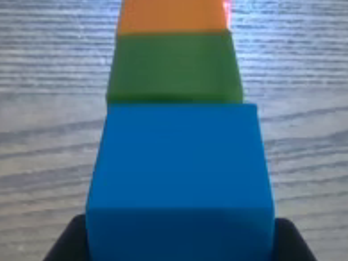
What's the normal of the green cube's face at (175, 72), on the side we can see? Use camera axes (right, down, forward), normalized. x=-0.10, y=-0.69, z=-0.71
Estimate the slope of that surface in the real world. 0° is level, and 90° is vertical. 78 deg.
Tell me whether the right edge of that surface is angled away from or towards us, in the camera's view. Towards.
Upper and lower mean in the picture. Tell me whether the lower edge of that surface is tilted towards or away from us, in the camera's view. Towards.
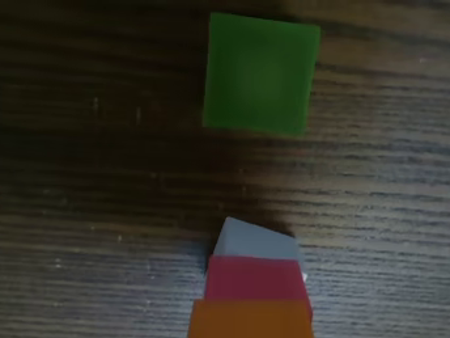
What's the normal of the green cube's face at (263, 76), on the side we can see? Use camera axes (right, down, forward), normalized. x=-0.02, y=0.24, z=-0.97
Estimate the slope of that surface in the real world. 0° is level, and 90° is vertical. 0 deg.
